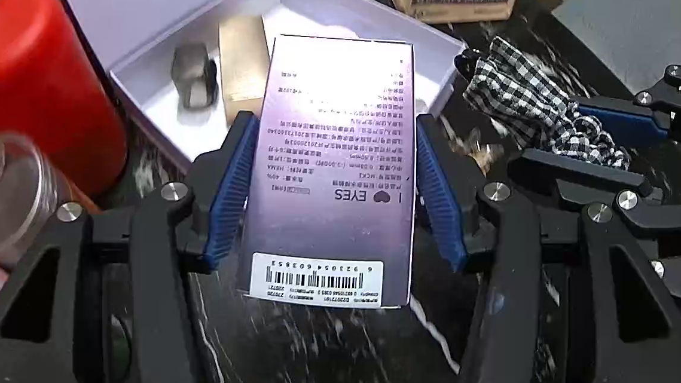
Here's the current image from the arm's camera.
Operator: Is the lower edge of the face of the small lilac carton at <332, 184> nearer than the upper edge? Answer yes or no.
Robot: yes
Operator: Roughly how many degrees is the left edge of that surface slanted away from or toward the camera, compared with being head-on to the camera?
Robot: toward the camera by 1 degree
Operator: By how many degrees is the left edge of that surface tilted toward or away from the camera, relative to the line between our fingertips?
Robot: 0 degrees
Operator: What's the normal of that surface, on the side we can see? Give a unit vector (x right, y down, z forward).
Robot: [0.03, -0.12, -0.99]
